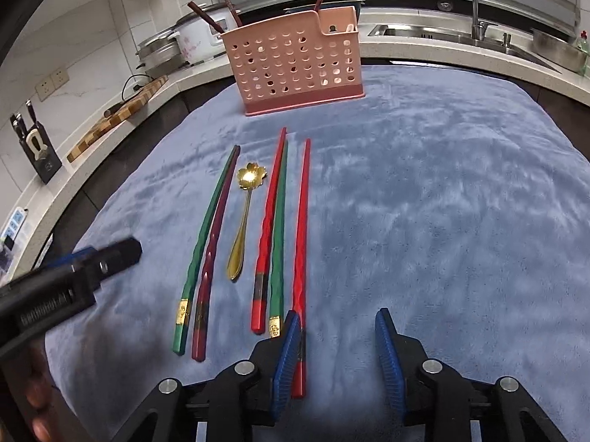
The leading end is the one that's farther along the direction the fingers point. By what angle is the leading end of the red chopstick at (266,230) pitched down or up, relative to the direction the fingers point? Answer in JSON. {"direction": "up", "degrees": 40}
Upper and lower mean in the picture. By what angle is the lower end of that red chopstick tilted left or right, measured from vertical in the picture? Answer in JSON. {"direction": "left", "degrees": 7}
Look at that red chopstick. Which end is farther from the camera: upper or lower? The upper end.
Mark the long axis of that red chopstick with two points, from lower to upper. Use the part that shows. (257,334) and (284,126)
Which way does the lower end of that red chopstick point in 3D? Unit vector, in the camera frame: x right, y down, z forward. x=-0.03, y=0.73, z=-0.68
